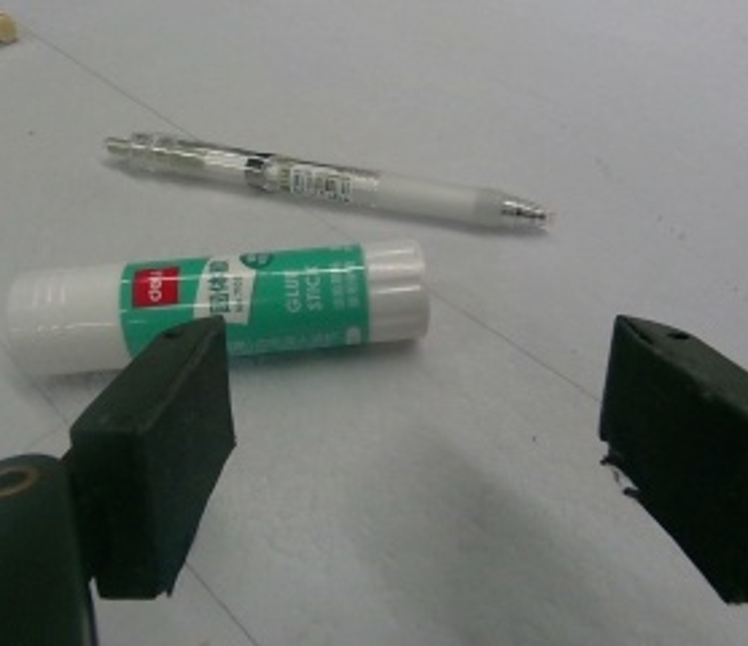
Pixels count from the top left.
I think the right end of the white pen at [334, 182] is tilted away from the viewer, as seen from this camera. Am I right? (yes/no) No
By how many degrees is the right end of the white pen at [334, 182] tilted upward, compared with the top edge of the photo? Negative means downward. -10
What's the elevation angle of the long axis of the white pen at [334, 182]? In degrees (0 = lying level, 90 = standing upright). 1°
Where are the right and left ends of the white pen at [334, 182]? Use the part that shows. [549, 219] and [106, 145]
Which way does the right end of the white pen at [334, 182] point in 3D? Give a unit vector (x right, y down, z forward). x=0.97, y=0.19, z=-0.12
